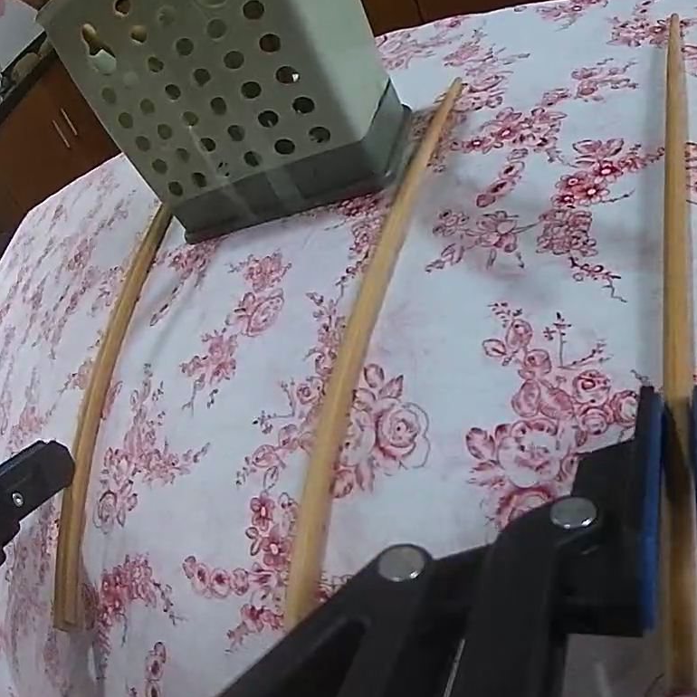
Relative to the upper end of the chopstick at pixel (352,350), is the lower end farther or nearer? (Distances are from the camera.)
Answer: Nearer
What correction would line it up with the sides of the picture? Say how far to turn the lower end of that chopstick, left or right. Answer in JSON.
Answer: {"turn": "right", "degrees": 16}
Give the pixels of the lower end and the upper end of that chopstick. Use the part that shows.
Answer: (298,632) and (459,79)
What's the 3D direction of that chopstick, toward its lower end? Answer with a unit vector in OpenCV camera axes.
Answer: x=-0.29, y=0.85, z=-0.44
